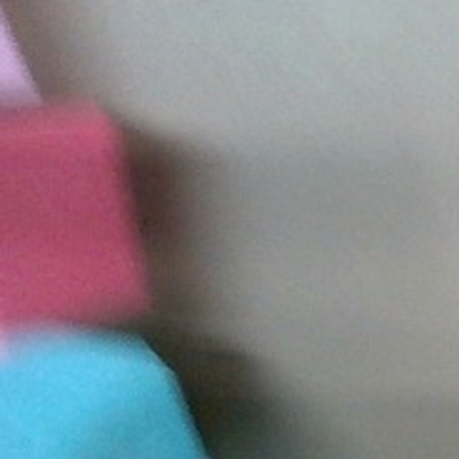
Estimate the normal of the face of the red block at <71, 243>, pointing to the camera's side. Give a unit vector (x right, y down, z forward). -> x=0.84, y=-0.03, z=-0.54
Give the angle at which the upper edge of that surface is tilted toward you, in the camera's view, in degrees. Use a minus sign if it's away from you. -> -3
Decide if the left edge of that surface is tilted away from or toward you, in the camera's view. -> Toward me.
